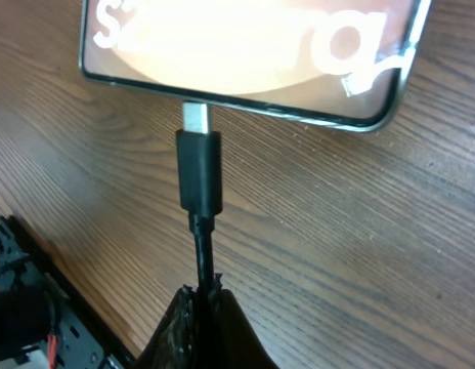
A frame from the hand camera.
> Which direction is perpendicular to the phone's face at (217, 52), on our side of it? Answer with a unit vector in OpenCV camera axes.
[-0.43, 0.15, -0.89]
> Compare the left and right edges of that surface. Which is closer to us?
Right
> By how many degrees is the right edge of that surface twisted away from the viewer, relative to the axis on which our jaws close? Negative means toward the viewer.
-29
